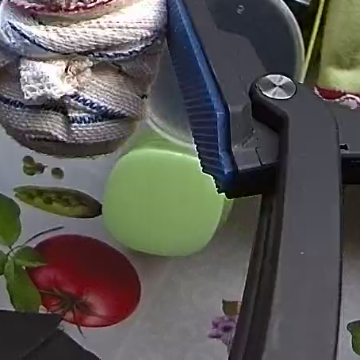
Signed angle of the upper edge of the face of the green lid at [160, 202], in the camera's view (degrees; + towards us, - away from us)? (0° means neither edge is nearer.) 19
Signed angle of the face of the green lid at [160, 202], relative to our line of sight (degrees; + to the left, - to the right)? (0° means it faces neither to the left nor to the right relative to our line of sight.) 13
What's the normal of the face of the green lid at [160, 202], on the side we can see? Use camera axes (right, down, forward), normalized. x=-0.18, y=0.28, z=-0.94
